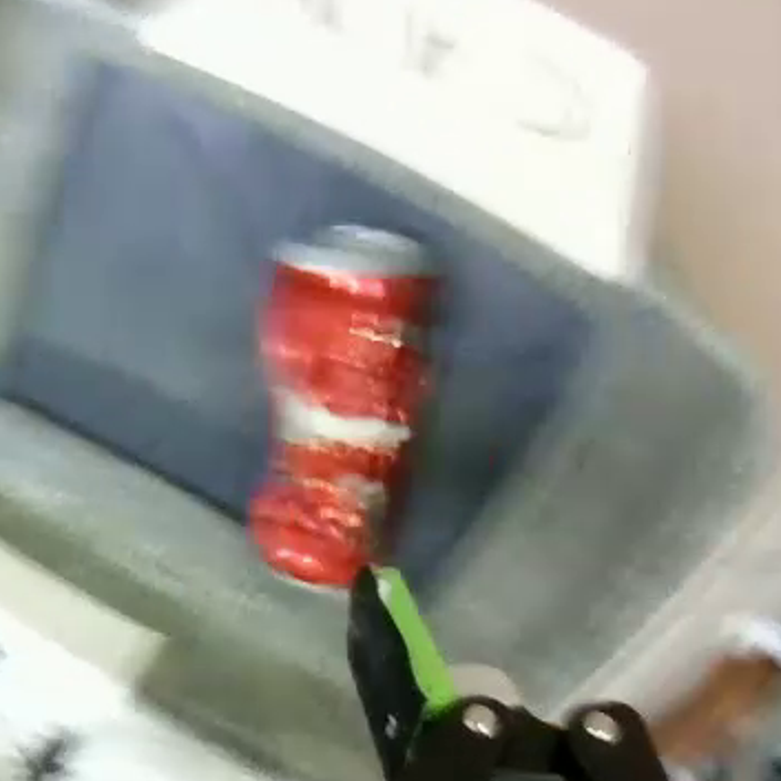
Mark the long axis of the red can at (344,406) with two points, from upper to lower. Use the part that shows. (362,226) and (318,584)
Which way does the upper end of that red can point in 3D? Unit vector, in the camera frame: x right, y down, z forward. x=0.13, y=-0.90, z=-0.41
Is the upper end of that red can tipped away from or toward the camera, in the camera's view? toward the camera
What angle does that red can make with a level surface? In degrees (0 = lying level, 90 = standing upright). 1°
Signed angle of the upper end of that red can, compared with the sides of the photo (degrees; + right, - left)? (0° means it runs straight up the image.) 7
